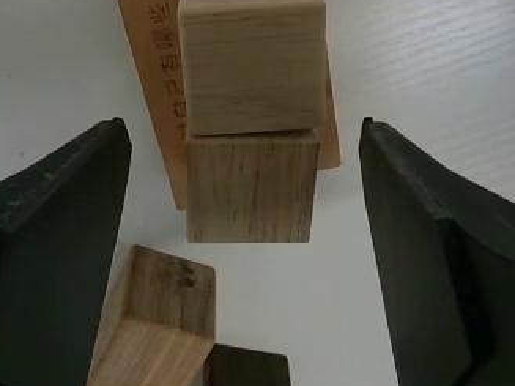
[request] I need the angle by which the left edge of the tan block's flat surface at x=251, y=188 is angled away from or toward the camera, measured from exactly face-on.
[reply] toward by 2 degrees
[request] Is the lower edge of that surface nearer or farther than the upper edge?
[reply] farther
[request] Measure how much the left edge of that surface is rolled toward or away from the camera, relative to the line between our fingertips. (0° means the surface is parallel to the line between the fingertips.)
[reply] toward by 3 degrees
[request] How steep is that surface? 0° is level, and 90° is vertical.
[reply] 2 degrees
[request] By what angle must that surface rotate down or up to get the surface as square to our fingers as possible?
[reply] turn it down by 24 degrees
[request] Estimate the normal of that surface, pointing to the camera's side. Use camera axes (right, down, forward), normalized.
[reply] (0.03, 0.63, -0.78)
